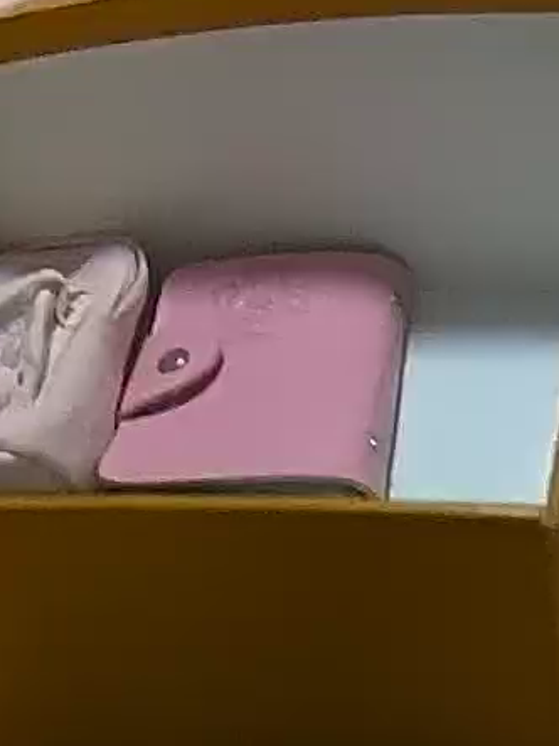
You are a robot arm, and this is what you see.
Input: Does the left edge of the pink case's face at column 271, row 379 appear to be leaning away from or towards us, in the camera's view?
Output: away
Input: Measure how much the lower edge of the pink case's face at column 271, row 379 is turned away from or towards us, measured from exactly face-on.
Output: 51° towards
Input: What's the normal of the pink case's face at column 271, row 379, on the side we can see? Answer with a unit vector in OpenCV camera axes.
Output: x=-0.18, y=-0.77, z=-0.61
